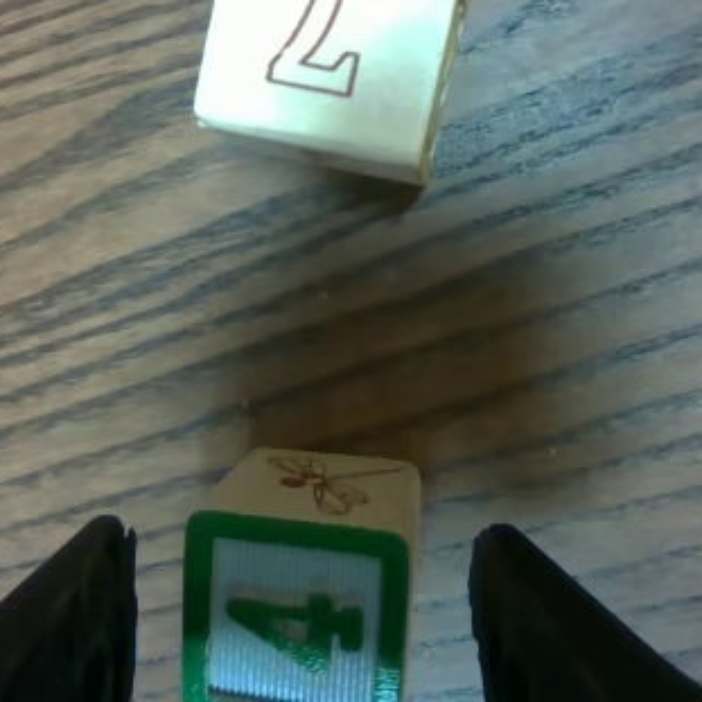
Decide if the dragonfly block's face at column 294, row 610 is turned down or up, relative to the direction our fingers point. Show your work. Normal (right, down, forward): [-0.11, 0.12, -0.99]
Fingers: [-0.03, -0.49, 0.87]
Result: up
